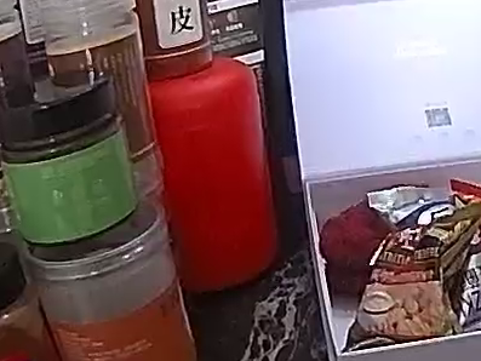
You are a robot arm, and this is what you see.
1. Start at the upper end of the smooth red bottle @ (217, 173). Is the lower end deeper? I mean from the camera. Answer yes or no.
Yes.
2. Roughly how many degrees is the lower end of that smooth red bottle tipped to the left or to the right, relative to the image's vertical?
7° right.
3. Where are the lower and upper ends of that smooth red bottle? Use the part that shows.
(233, 287) and (205, 58)
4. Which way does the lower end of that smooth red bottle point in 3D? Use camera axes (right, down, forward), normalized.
x=0.12, y=0.94, z=0.31
